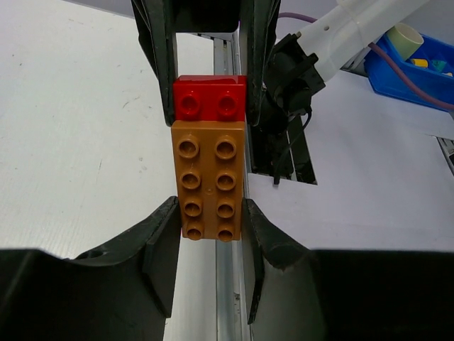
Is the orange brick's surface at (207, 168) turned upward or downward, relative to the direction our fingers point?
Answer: Up.
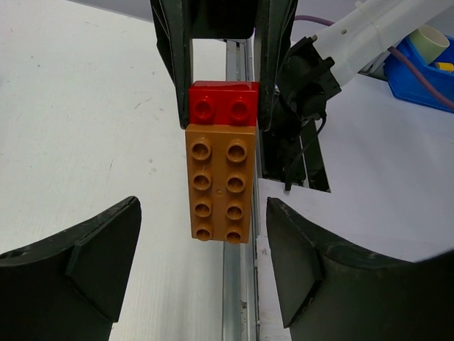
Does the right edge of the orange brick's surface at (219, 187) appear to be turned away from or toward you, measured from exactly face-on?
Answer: Toward.
